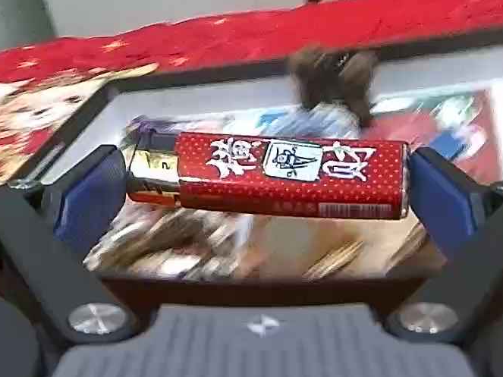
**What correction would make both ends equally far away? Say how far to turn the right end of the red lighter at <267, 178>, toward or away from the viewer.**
Turn it 2° away from the viewer.

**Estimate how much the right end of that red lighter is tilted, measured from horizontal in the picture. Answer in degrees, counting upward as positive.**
-2

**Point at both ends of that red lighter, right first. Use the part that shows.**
<407, 180> and <128, 169>

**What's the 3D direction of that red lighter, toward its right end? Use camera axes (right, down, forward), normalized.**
x=1.00, y=0.05, z=-0.05

